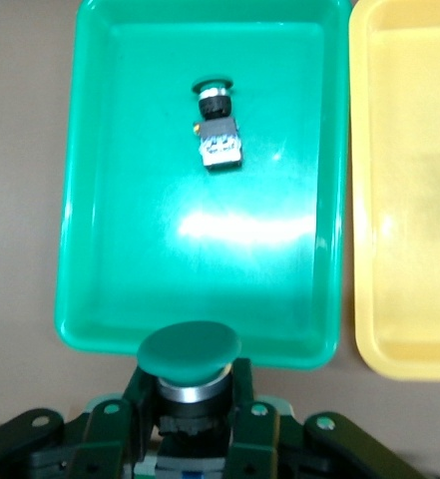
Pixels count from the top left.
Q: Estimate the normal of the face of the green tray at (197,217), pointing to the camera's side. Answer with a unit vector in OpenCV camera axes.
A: (-0.10, -0.05, -0.99)
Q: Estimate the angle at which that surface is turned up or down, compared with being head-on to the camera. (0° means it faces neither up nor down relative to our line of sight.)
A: 6 degrees up
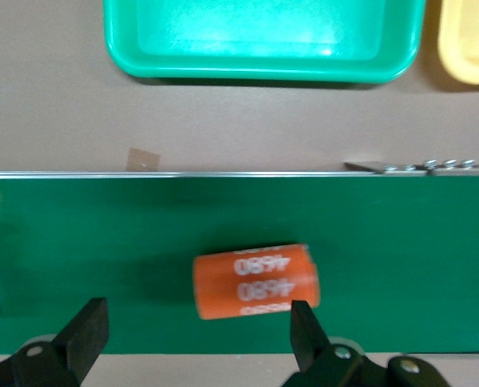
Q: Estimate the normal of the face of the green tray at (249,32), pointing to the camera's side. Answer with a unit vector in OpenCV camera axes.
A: (0.05, 0.18, -0.98)
